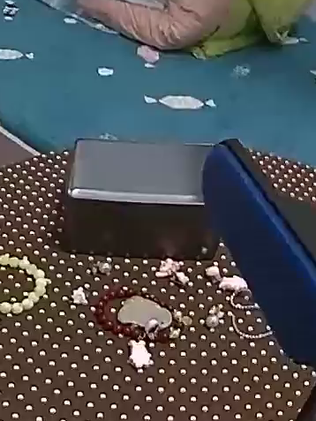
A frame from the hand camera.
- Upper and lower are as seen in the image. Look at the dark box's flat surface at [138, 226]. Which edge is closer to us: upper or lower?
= The upper edge.
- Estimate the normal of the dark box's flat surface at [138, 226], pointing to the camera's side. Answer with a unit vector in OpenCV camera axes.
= (0.04, 0.63, -0.78)
